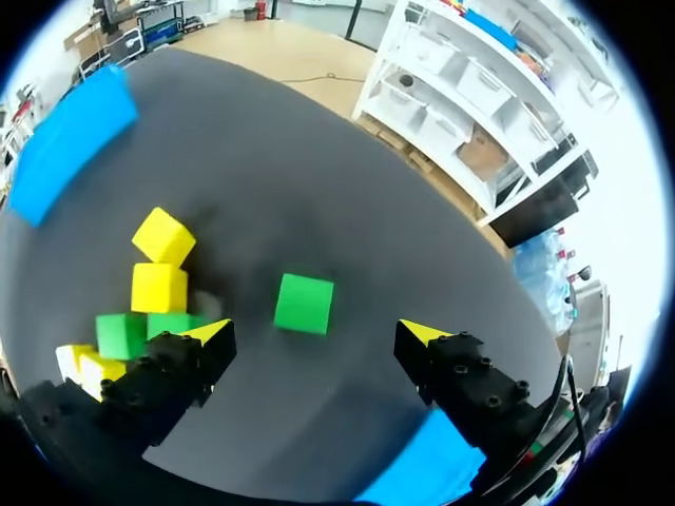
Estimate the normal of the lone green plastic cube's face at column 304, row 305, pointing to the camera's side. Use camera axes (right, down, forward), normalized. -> x=0.22, y=-0.31, z=-0.93
